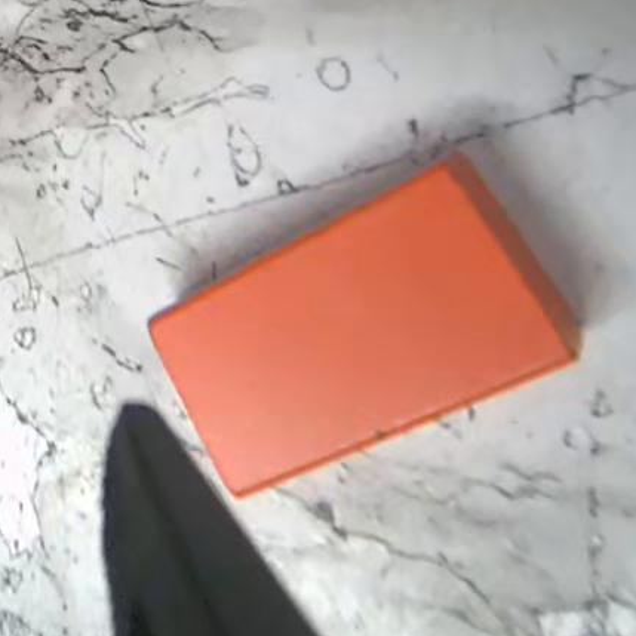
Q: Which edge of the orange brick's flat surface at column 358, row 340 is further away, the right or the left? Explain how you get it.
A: Normal (right, down, forward): x=-0.28, y=0.25, z=-0.93
Result: left
